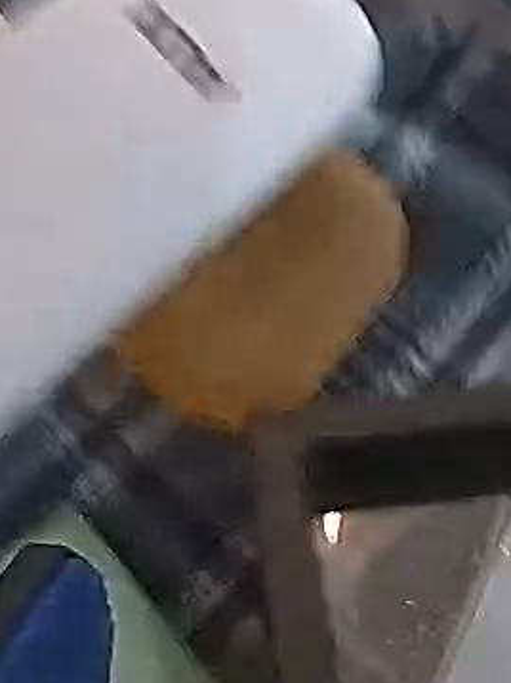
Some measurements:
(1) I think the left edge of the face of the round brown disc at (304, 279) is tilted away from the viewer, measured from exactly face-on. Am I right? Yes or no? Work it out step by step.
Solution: Normal (right, down, forward): x=0.09, y=-0.29, z=-0.95
Result: no
